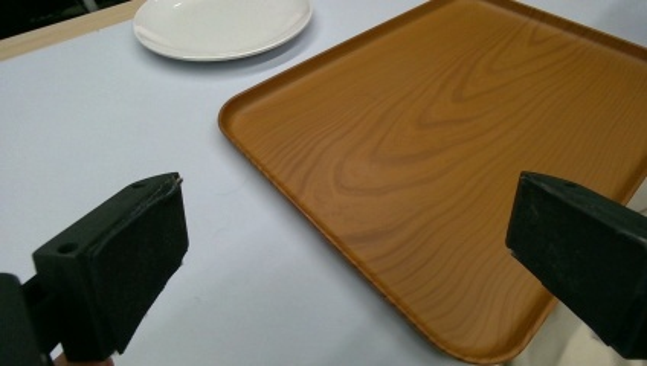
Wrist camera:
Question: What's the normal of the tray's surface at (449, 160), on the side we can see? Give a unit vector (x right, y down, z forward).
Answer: (0.00, -0.60, -0.80)

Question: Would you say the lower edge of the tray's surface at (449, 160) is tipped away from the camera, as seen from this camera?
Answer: No.

